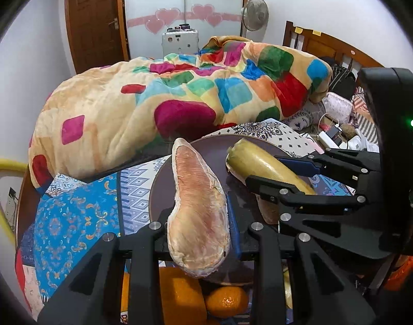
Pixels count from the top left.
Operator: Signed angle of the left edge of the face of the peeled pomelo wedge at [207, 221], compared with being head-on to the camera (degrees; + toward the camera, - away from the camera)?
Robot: 30
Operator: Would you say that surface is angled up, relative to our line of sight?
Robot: yep
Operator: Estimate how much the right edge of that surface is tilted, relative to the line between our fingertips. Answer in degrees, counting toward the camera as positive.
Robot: -27
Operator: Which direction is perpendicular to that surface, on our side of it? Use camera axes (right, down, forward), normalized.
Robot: [0.46, -0.66, -0.59]
